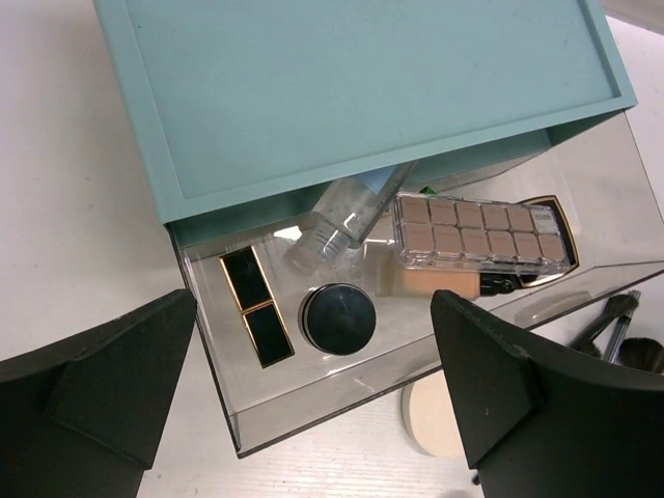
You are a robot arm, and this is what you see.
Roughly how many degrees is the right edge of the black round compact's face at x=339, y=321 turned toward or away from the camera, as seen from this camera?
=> 13 deg away
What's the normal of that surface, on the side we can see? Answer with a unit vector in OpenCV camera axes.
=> (0.21, -0.15, -0.97)
